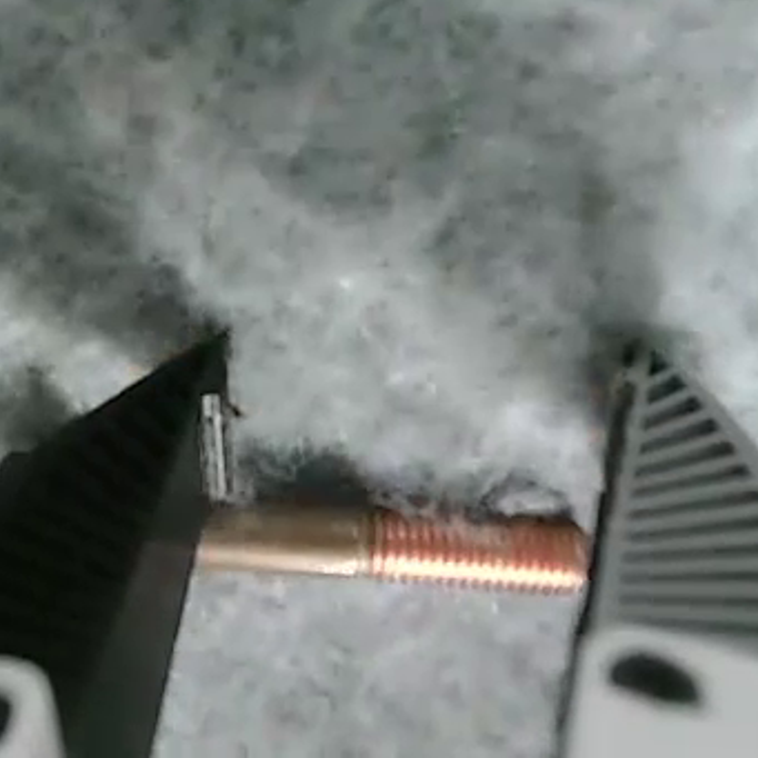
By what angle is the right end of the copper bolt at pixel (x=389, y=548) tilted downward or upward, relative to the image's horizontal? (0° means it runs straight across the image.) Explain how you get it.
Ends: right (x=588, y=564); left (x=200, y=534)
Result: Down by 4°.

